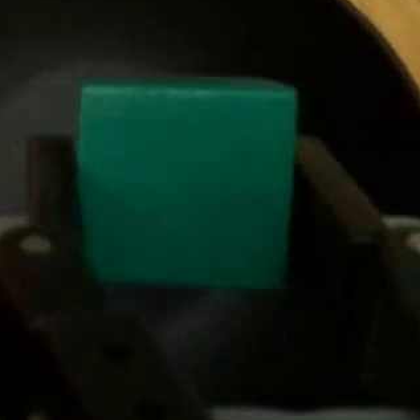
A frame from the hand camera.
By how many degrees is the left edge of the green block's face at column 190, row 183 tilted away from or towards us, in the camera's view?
2° towards us
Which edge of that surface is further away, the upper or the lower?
The lower edge
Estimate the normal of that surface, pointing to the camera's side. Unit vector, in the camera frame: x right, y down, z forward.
x=0.05, y=0.22, z=-0.97
